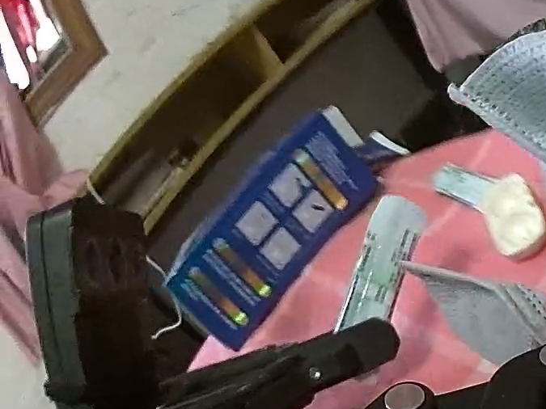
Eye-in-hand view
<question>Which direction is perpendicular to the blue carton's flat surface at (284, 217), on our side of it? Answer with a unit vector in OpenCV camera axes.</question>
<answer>x=0.08, y=0.10, z=-0.99</answer>
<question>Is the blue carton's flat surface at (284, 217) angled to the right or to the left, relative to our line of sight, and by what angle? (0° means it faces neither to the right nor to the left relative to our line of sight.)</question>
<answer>right by 6 degrees</answer>
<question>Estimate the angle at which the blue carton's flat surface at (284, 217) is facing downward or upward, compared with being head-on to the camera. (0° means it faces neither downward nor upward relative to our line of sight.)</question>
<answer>down by 7 degrees</answer>
